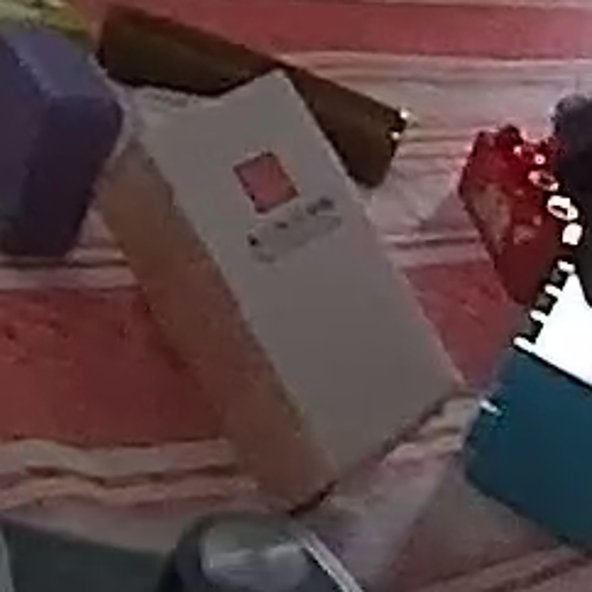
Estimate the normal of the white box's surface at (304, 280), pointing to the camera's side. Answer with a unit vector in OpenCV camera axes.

(0.50, -0.43, -0.75)

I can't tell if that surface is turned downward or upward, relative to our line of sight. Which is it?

up

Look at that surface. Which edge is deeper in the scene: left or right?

right

